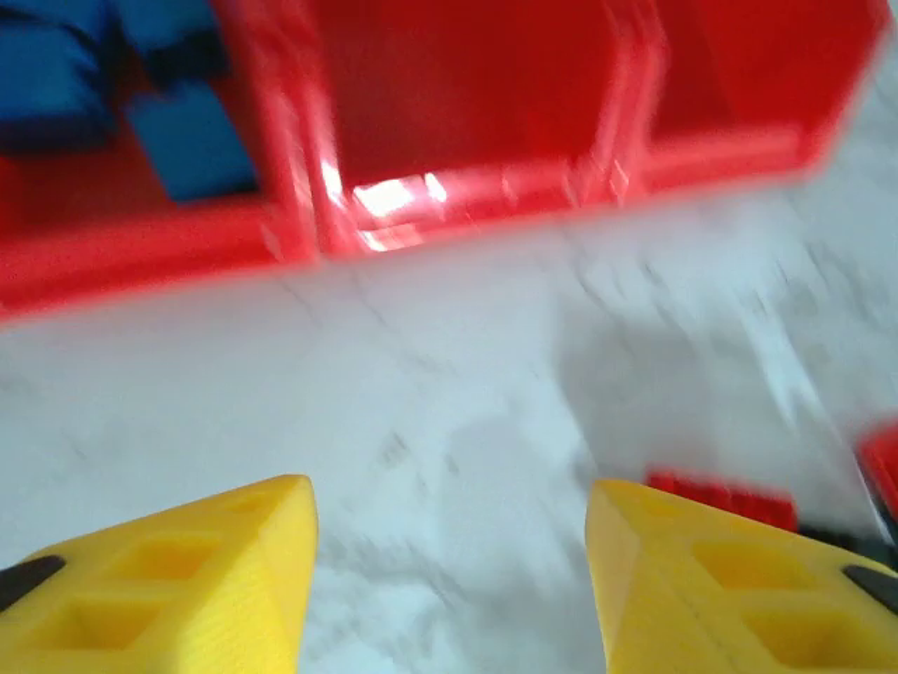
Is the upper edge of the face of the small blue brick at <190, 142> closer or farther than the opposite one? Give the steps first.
Normal (right, down, forward): [0.14, -0.17, -0.98]
Result: Farther.
